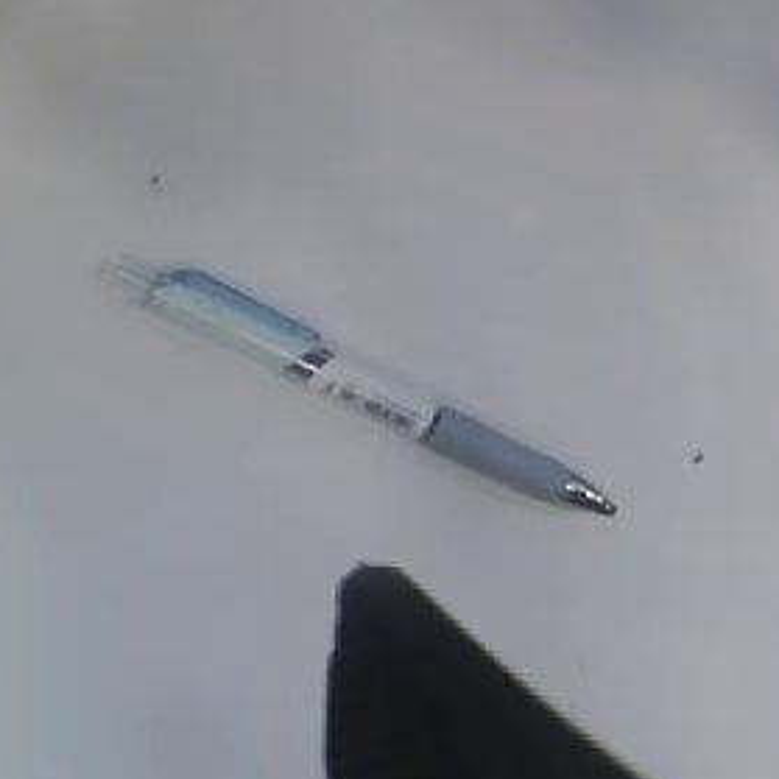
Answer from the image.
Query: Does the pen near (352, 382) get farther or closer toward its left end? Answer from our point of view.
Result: Closer
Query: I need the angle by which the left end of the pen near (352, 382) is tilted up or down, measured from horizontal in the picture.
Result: Up by 28 degrees
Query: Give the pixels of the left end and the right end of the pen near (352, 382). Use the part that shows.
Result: (115, 258) and (612, 517)
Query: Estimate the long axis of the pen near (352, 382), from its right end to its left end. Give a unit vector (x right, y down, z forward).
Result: x=-0.87, y=-0.46, z=-0.18
